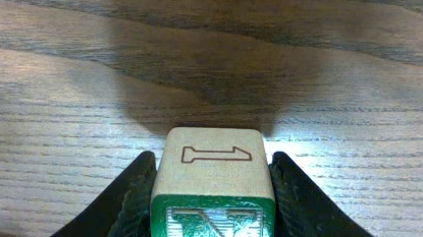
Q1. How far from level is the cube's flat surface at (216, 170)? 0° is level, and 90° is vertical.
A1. 87 deg

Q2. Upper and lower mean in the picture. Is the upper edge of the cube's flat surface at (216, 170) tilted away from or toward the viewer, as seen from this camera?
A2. Away

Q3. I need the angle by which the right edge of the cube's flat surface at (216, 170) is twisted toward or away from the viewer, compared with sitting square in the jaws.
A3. Toward by 1 deg

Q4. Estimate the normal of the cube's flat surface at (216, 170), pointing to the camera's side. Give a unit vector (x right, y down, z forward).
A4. (0.00, -0.86, -0.51)

